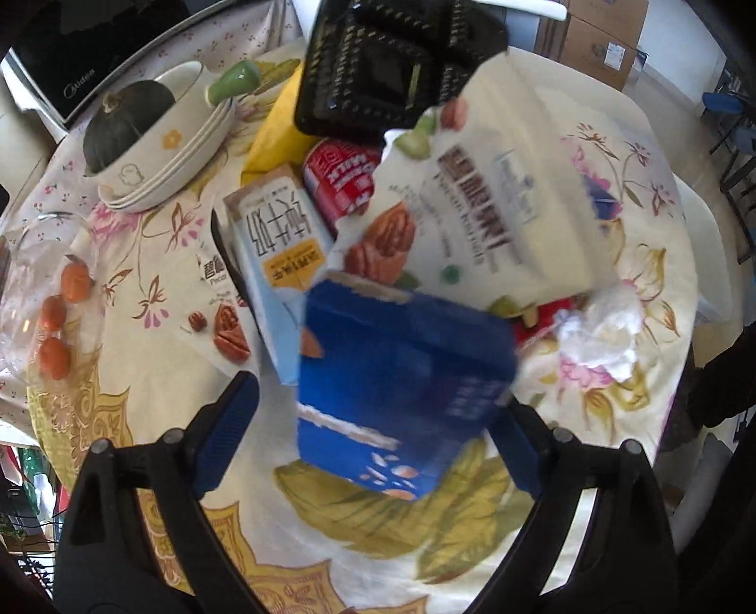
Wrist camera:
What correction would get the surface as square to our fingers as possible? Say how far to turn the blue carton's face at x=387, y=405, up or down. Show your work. Normal (right, down, forward): [-0.30, 0.46, -0.83]
Fingers: [-0.05, -0.30, 0.95]
Result: turn it up by 13 degrees
